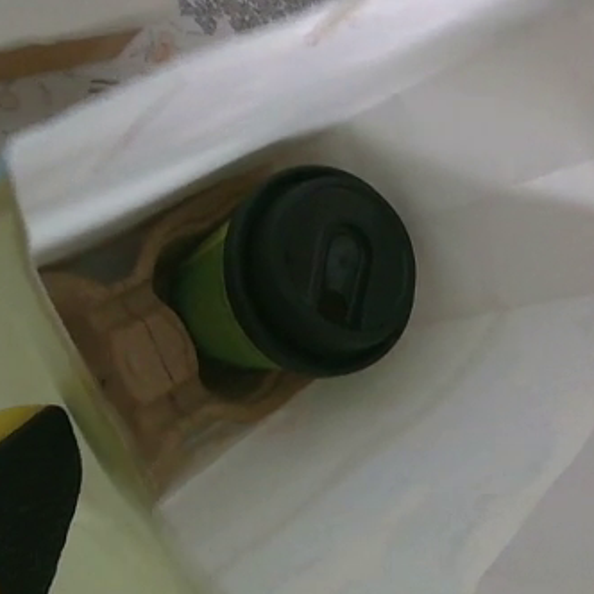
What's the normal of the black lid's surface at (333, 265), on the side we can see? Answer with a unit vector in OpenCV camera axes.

(0.50, -0.21, -0.84)

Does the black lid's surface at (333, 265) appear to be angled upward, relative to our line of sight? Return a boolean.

True

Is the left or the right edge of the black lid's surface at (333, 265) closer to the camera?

The left edge.

